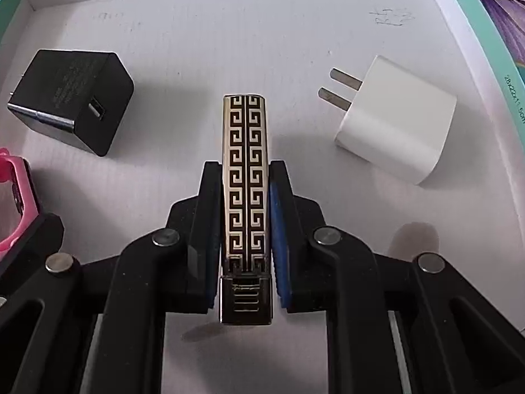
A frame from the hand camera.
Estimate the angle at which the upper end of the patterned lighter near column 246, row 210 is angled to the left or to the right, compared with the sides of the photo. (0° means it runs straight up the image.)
1° to the left.
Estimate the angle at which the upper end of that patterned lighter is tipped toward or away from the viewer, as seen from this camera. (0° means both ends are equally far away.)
7° away from the viewer.
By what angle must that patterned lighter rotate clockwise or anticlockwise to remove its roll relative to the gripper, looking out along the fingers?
0°.
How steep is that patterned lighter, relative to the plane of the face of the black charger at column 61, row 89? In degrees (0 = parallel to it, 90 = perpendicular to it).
6°.
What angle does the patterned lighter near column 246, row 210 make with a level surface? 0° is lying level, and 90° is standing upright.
5°.
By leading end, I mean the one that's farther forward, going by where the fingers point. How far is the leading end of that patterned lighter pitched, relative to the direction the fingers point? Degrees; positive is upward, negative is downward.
48
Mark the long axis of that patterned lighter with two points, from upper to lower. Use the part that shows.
column 245, row 94 and column 247, row 325
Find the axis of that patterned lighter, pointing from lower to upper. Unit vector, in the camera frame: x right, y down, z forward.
[-0.02, -0.99, 0.15]
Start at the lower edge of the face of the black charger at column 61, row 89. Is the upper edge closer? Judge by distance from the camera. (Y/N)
N
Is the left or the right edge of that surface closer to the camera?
The right edge.
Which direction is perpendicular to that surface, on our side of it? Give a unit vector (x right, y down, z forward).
[-0.11, -0.25, -0.96]
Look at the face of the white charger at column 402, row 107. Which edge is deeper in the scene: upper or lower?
The upper edge.
